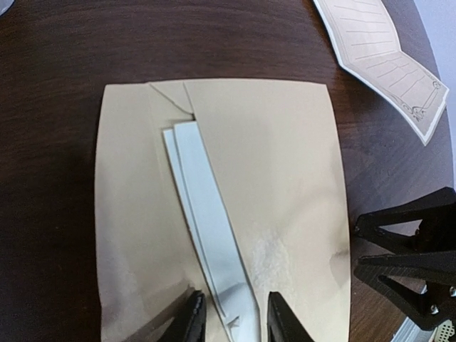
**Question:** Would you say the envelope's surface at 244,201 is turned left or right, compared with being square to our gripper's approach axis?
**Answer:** right

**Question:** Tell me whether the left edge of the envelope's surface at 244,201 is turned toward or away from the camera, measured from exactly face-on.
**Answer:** toward the camera

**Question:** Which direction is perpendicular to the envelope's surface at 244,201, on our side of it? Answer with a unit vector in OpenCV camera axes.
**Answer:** (0.48, -0.03, -0.88)

